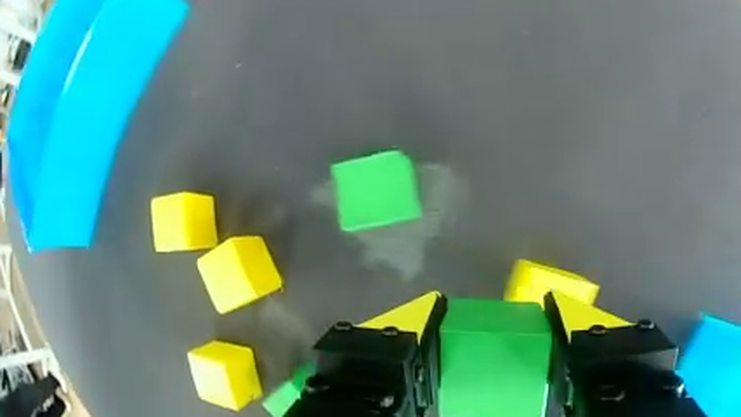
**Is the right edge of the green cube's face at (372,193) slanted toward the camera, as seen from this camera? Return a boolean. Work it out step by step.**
Normal (right, down, forward): x=-0.25, y=0.04, z=-0.97
Result: True

